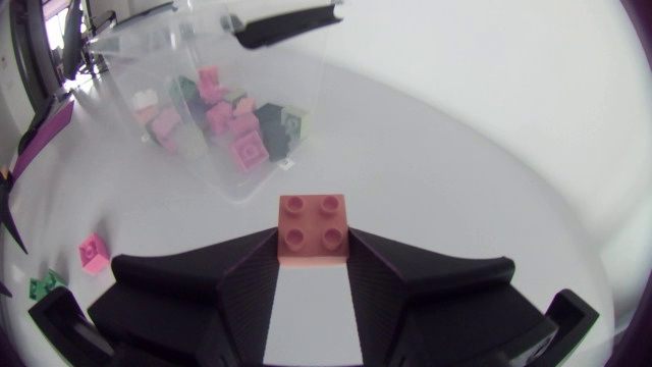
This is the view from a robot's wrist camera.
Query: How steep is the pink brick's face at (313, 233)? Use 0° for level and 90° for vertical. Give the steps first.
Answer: Normal (right, down, forward): (0.02, -0.49, -0.87)
Up: (0.07, -0.63, -0.77)
Result: 10°.
